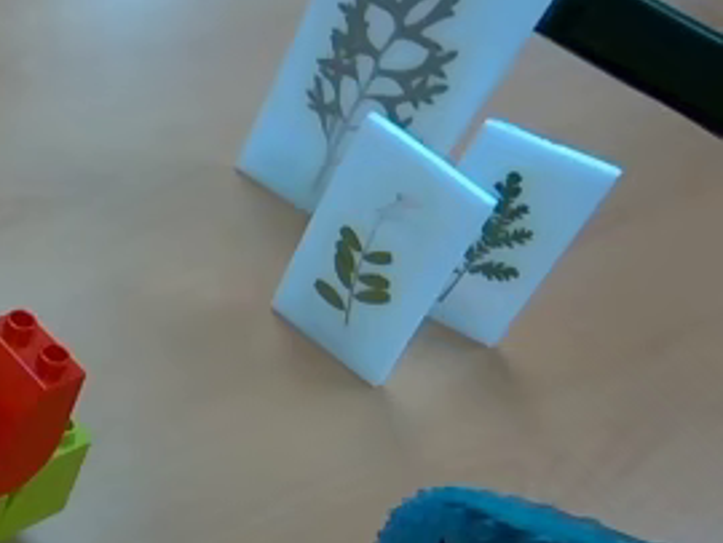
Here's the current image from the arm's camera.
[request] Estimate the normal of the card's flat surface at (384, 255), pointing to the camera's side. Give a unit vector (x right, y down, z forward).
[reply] (-0.48, 0.31, -0.82)
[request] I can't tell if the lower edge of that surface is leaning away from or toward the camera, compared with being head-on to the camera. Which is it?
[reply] away
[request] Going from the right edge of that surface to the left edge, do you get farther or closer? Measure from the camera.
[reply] farther
